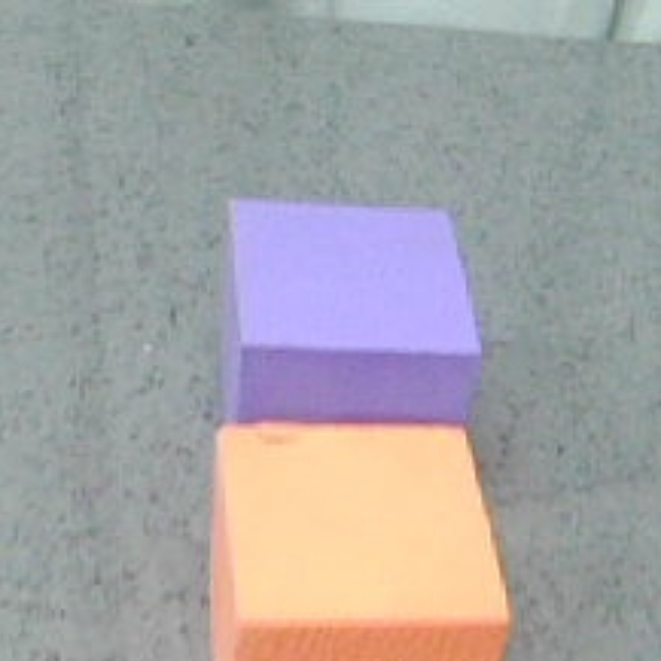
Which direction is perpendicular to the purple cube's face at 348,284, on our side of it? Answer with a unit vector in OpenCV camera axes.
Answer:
x=0.08, y=-0.77, z=-0.63
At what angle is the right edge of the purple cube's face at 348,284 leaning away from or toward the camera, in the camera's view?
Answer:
Away from the camera by 9 deg.
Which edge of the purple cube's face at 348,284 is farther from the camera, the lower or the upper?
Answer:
The upper edge.
